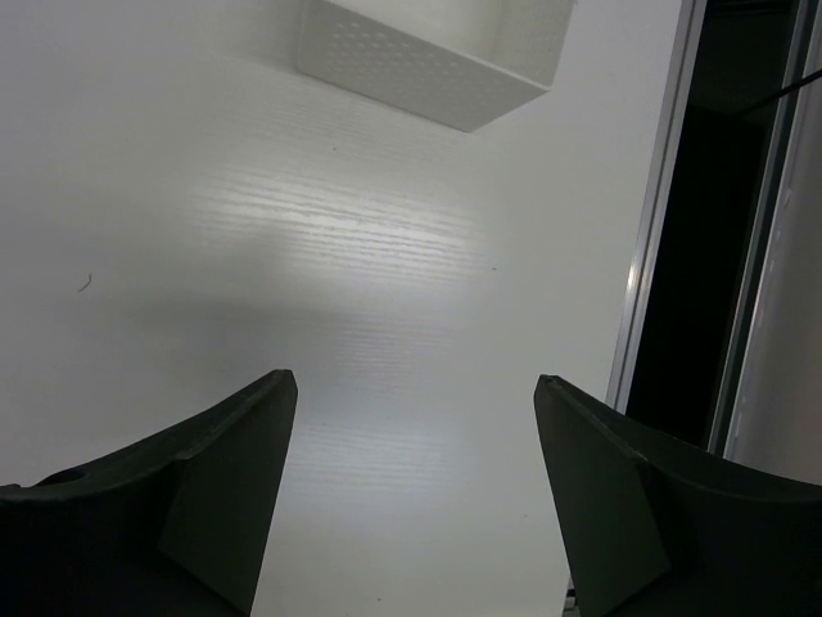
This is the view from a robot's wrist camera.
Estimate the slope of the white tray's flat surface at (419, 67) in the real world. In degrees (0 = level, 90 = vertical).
90 deg
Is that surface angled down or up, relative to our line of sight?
down
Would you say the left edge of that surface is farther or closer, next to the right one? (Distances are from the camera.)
farther
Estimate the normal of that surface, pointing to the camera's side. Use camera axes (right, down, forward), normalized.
[-0.24, 0.97, 0.05]
